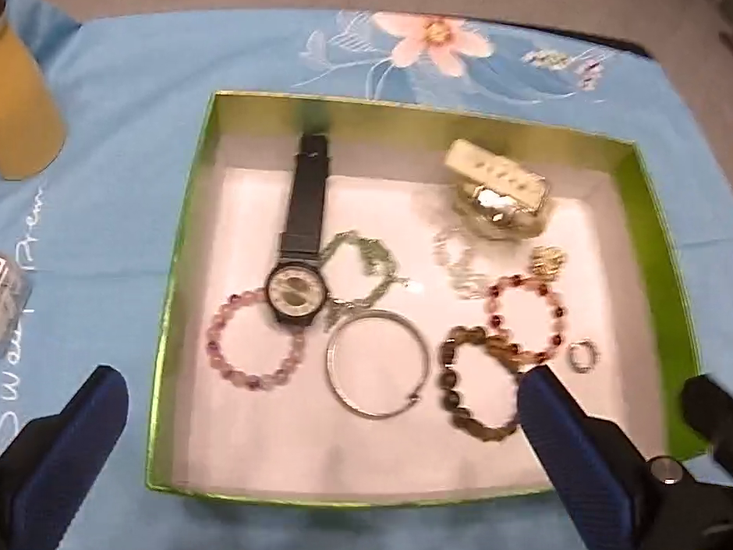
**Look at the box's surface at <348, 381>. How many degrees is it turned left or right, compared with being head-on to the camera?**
8 degrees right

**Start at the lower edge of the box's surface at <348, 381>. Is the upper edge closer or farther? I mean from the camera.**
farther

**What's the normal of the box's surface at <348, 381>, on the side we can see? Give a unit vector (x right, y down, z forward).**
x=0.17, y=-0.39, z=-0.90

